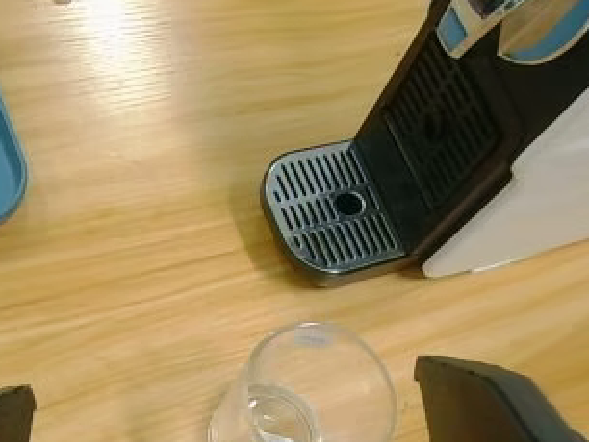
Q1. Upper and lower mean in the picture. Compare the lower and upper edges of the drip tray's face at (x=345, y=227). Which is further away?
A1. Upper

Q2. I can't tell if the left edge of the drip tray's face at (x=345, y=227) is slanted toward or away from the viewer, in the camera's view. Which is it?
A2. Toward

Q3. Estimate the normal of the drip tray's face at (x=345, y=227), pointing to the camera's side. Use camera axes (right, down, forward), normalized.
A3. [0.34, -0.52, -0.78]

